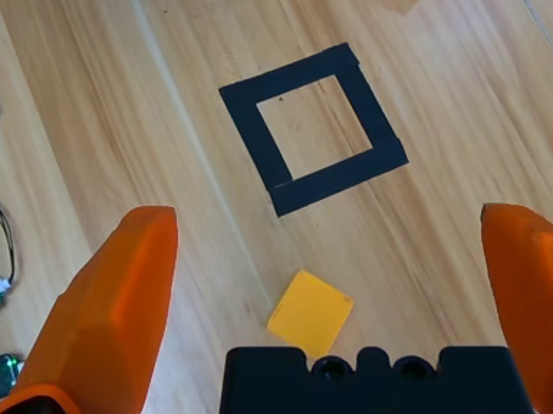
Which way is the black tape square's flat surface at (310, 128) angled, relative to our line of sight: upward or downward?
Upward.
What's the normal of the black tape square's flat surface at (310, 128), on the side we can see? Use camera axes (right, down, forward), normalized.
[0.06, -0.24, -0.97]
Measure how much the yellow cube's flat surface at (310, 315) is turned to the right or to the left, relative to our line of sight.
To the right by 8 degrees.
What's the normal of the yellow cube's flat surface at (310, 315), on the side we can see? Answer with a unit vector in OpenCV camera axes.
[0.07, -0.25, -0.97]
